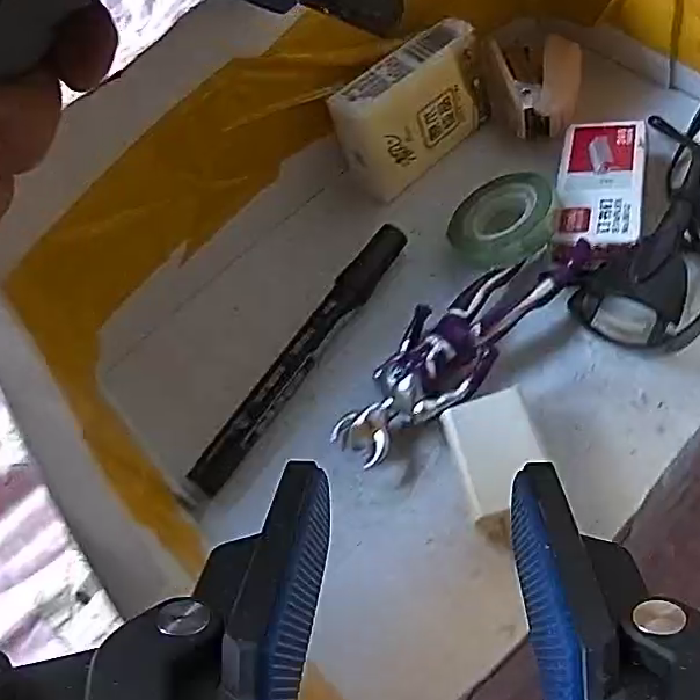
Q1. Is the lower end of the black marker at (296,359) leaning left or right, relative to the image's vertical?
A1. left

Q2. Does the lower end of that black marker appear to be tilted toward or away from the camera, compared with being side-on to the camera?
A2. toward

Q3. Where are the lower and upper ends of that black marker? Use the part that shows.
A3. (195,492) and (398,228)

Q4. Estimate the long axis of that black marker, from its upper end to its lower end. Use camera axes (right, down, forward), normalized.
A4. x=-0.58, y=0.77, z=-0.25

